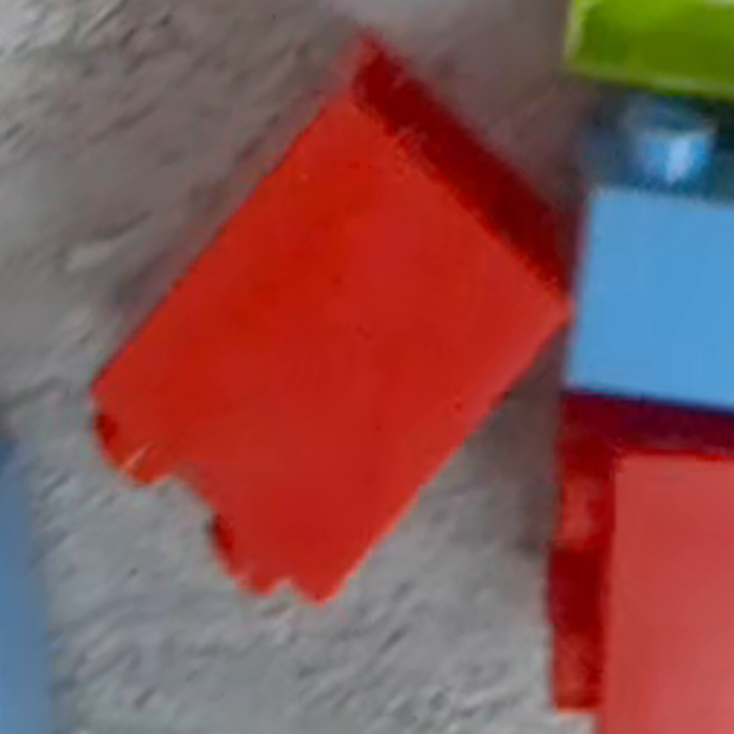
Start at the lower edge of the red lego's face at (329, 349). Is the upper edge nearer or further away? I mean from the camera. nearer
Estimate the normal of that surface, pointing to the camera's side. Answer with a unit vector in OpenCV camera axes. x=-0.04, y=0.36, z=-0.93
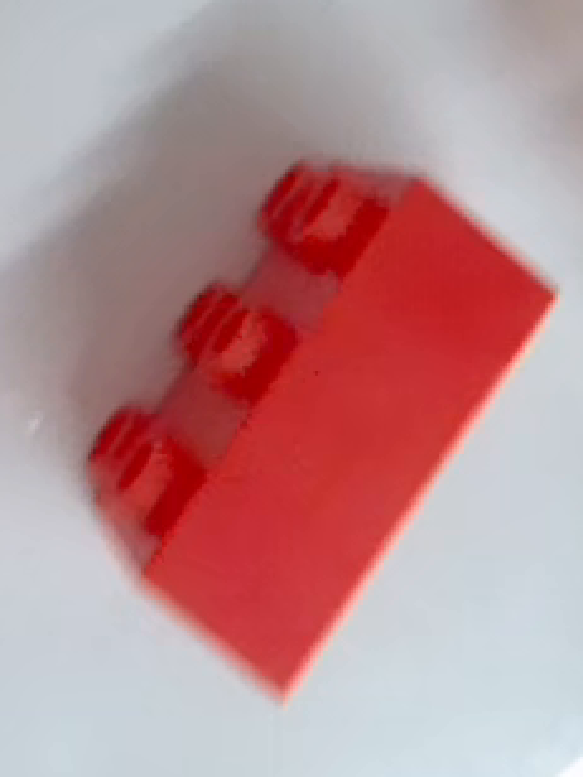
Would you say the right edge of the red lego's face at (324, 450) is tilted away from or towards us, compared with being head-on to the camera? away from us
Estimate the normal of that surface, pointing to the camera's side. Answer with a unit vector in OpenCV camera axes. x=0.25, y=0.14, z=-0.96
